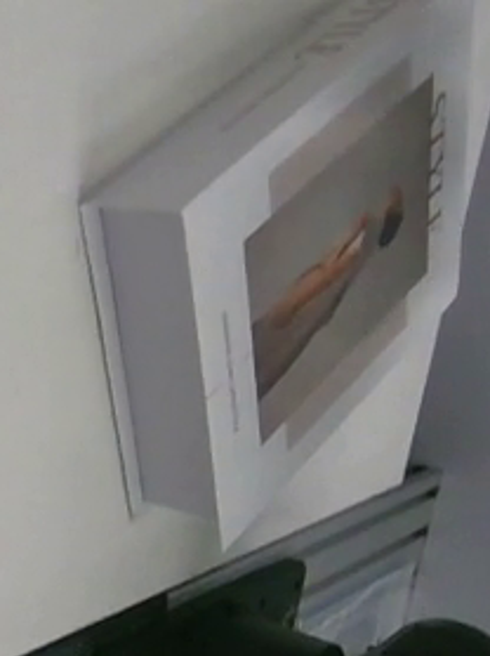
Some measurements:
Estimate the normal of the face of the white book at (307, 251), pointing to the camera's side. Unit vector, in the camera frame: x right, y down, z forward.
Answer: x=0.87, y=0.16, z=-0.47
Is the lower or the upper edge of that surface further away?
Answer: Lower.
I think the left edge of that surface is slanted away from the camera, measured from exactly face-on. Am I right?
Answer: No.
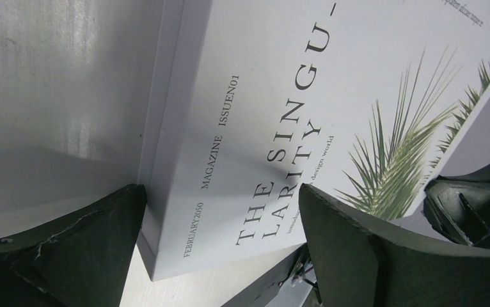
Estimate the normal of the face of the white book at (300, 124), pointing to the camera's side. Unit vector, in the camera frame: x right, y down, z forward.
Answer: x=0.54, y=0.44, z=-0.71
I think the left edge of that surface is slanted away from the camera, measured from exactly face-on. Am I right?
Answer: No.
